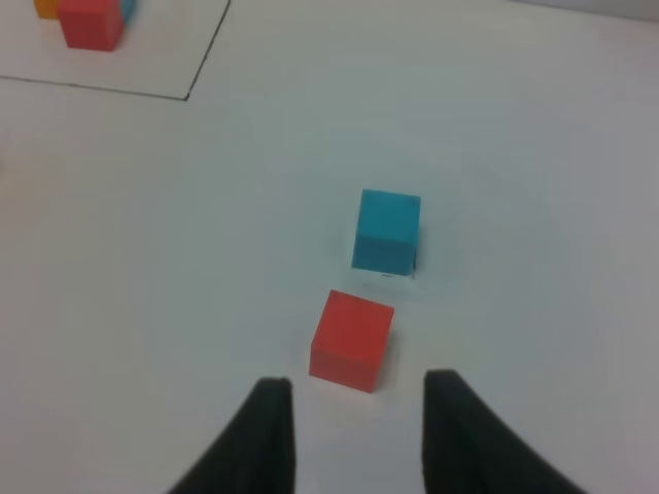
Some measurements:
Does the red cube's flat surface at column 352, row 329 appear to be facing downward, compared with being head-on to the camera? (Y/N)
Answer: N
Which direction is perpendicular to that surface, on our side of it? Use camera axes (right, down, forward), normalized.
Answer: [0.09, -0.53, -0.84]
